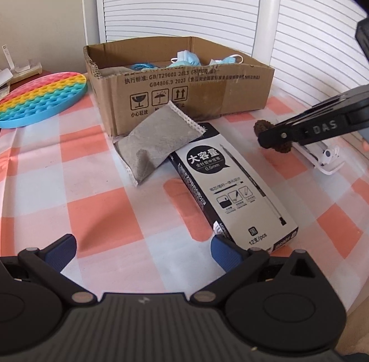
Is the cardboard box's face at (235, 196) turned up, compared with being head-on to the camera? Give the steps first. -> Normal (right, down, forward): [0.09, -0.64, -0.76]
Result: Yes.
